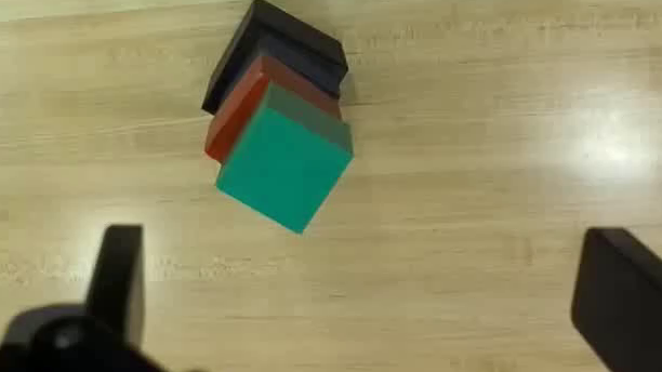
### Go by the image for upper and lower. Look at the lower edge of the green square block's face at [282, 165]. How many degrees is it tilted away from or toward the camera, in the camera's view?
25 degrees away.

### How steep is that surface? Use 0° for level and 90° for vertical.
6 degrees.

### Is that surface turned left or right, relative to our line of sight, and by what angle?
7 degrees left.

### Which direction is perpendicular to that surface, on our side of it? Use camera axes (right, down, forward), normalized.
(-0.05, 0.44, -0.90)

